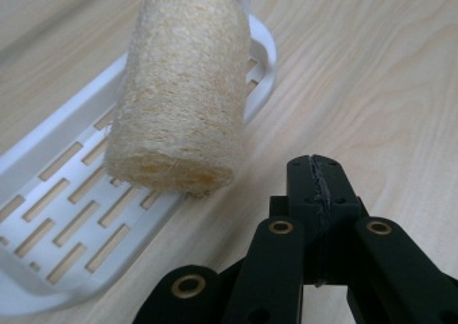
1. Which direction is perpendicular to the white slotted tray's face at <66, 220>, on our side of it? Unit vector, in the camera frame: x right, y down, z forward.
(-0.07, -0.35, -0.93)
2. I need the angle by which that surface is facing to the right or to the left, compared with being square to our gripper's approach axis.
To the right by 8 deg
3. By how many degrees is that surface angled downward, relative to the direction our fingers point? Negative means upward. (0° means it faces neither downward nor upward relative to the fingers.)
-38
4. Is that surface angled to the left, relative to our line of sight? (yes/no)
Yes
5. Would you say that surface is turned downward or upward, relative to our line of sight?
Upward
